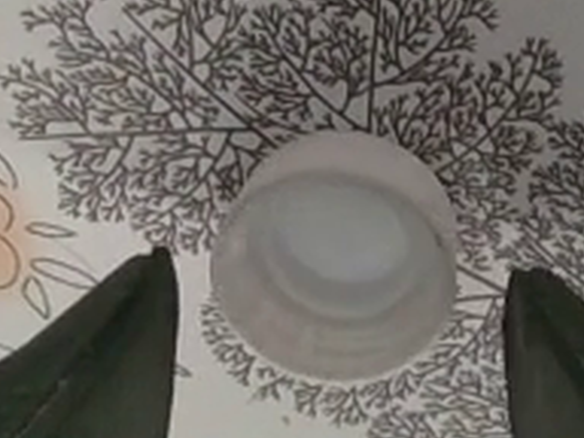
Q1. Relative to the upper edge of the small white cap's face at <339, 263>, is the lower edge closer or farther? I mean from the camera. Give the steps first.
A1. Normal (right, down, forward): x=-0.09, y=0.37, z=-0.93
Result: Farther

